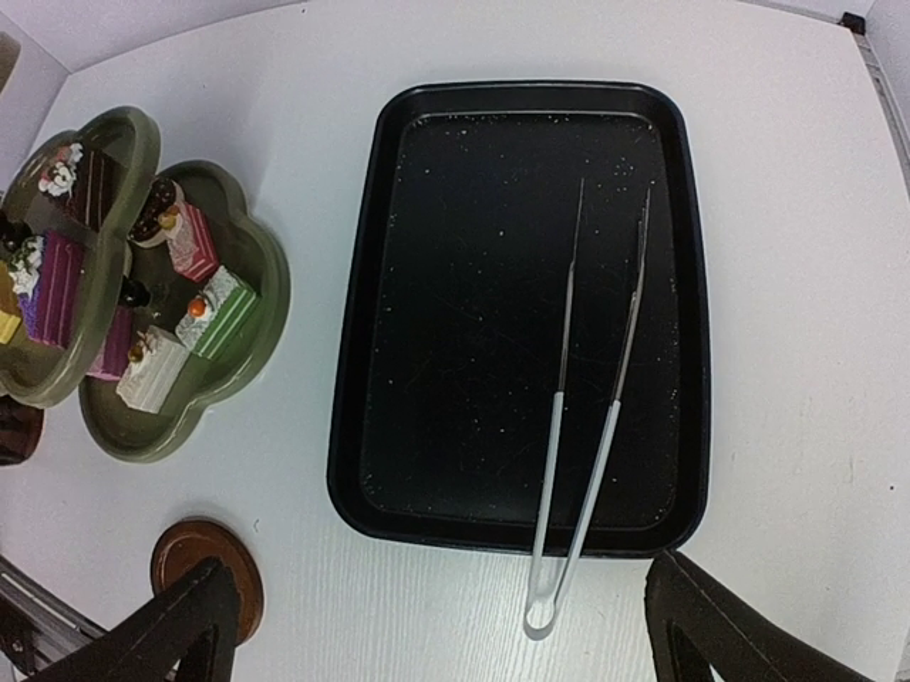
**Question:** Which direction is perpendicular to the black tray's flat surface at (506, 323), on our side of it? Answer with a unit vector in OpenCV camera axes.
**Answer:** x=-0.17, y=-0.23, z=-0.96

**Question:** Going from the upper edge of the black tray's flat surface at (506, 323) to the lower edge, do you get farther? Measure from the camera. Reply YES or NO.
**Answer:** NO

